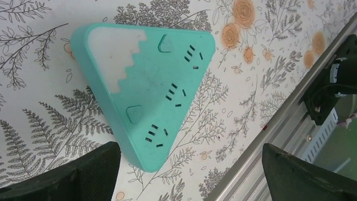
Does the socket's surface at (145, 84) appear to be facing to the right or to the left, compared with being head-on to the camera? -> To the right
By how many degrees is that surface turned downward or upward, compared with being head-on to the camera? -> 3 deg downward
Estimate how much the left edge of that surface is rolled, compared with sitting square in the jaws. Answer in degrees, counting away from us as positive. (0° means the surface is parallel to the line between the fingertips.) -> -43
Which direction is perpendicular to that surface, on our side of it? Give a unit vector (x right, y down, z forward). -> x=0.63, y=0.11, z=-0.77
